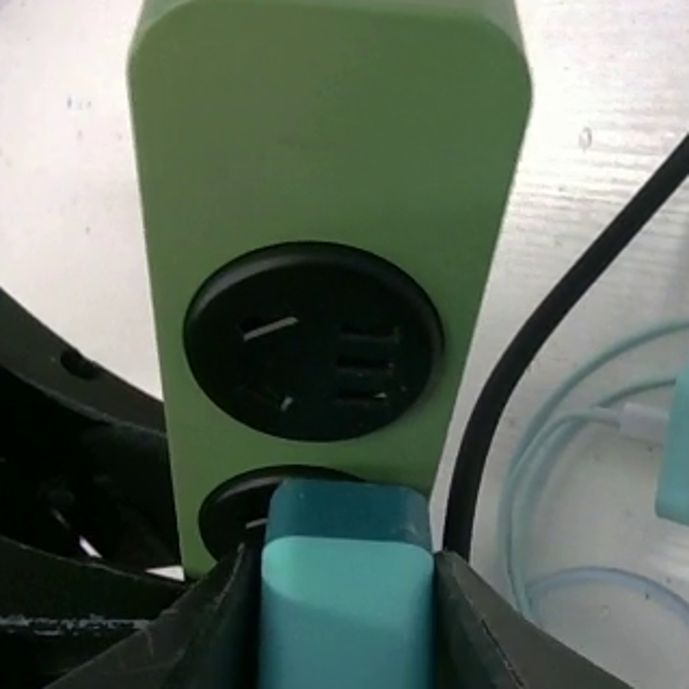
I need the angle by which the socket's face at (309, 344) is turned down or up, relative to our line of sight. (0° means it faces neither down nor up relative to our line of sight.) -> down by 42 degrees
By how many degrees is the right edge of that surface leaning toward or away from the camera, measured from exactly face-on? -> toward by 3 degrees
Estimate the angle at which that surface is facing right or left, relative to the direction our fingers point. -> 0 degrees
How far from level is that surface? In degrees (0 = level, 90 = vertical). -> 56 degrees
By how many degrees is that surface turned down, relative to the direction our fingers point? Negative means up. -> 0
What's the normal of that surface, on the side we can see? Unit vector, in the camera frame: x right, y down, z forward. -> x=-0.01, y=0.67, z=-0.74
